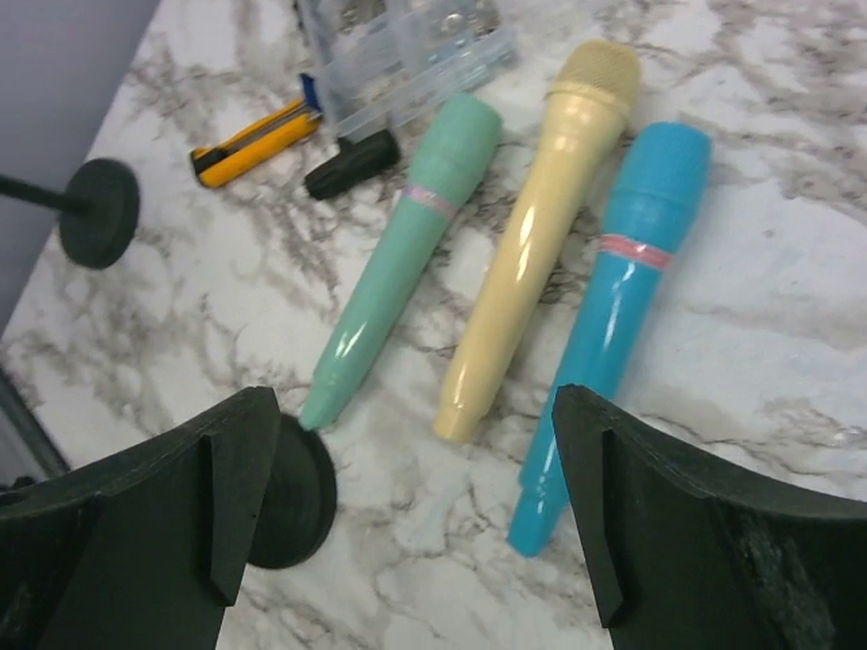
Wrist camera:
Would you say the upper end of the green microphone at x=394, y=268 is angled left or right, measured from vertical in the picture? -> Right.
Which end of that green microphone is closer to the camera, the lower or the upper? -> Upper.
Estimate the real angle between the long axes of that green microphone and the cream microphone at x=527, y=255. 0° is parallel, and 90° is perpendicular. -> 7°.
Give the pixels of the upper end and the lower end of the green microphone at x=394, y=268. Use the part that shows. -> x=482, y=101 and x=310, y=429
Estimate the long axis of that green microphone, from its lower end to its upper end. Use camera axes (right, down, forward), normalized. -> (0.47, -0.86, -0.19)
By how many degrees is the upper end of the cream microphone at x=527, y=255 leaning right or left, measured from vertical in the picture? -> Right by 23°.
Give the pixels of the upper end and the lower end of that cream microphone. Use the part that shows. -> x=616, y=43 and x=449, y=439
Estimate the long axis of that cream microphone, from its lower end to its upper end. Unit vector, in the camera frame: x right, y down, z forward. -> (0.37, -0.92, -0.14)
